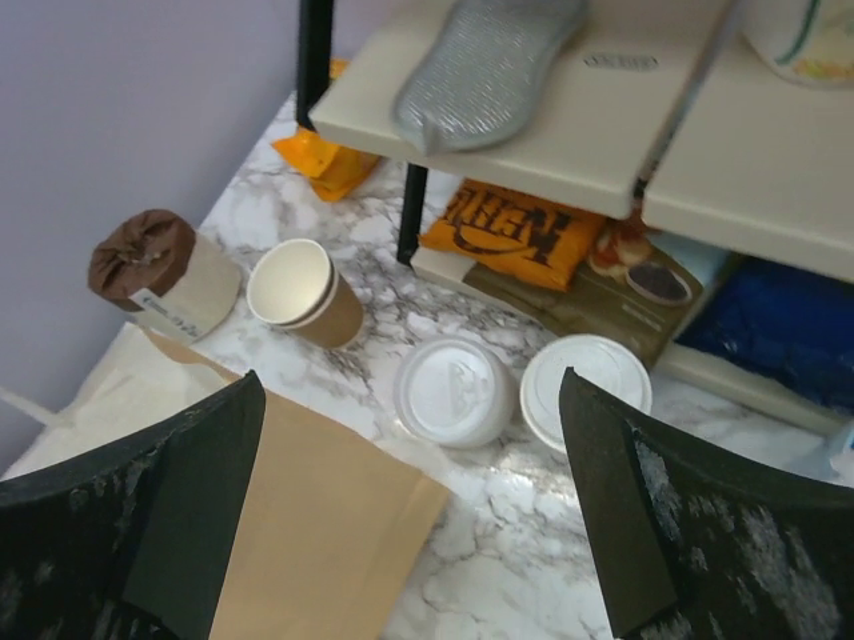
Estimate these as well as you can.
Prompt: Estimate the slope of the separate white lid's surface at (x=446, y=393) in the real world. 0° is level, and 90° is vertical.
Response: 8°

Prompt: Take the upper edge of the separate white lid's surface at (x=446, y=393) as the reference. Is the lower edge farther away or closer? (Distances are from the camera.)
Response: closer

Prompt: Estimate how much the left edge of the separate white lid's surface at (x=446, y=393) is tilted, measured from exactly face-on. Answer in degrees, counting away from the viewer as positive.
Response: 23

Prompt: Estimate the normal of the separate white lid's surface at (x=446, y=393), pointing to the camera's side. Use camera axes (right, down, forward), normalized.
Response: (-0.42, -0.30, -0.86)

